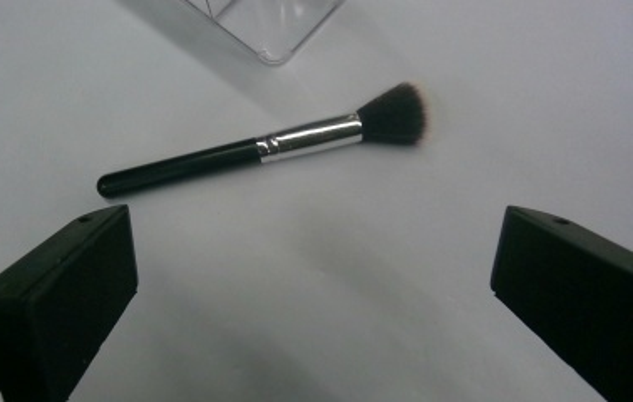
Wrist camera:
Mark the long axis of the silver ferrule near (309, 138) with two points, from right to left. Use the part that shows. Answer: (361, 125) and (258, 150)
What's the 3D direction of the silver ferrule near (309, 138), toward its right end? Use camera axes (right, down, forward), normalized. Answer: x=0.97, y=-0.23, z=0.06
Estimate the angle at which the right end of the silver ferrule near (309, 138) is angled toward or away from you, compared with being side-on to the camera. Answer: 5° away
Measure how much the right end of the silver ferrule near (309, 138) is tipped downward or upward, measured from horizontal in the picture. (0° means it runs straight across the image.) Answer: 14° up
